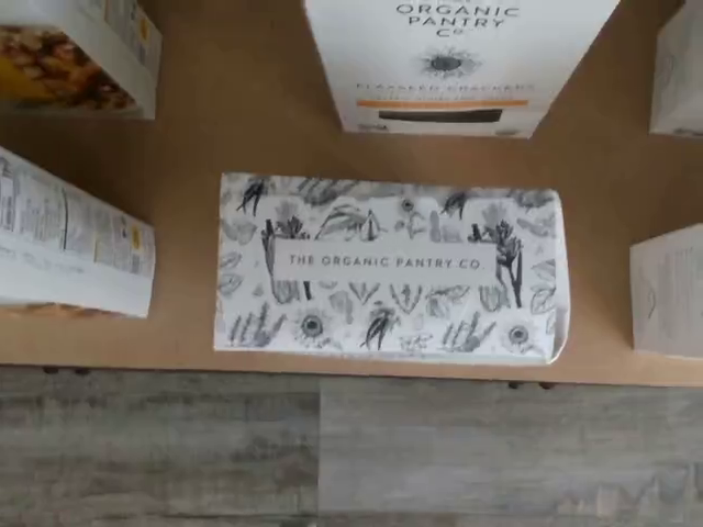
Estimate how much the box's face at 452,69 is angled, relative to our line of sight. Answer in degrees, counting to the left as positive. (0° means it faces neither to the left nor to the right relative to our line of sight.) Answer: 0
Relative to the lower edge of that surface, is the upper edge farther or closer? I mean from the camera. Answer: Closer.
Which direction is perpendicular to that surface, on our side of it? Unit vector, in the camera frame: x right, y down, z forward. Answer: [-0.03, 0.99, -0.11]
